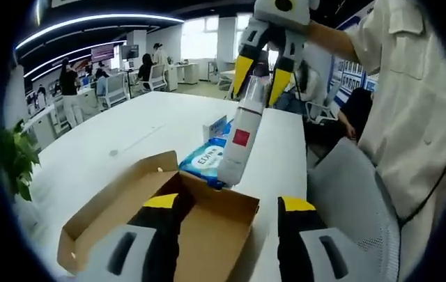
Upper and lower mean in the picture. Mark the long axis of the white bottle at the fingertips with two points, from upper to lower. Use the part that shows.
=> (260, 77) and (226, 184)
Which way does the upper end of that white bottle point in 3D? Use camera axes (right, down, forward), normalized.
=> x=0.30, y=-0.95, z=-0.11
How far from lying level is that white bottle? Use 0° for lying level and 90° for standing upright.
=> 59°
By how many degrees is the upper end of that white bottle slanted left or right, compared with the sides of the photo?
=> right by 18°
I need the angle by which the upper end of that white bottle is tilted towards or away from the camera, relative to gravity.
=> away from the camera by 29°
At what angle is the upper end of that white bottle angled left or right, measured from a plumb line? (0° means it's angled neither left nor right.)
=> right by 13°
